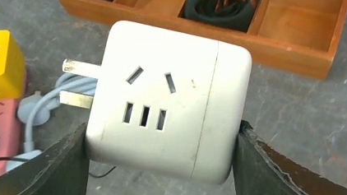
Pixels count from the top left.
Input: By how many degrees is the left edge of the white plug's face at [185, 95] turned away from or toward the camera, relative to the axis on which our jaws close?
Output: Toward by 2 degrees.
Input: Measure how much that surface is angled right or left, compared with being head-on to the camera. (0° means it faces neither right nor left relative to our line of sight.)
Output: Right by 5 degrees.
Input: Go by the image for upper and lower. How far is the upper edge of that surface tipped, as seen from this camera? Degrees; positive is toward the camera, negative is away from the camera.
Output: -4
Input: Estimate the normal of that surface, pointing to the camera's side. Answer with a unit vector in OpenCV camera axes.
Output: x=0.05, y=-0.07, z=-1.00
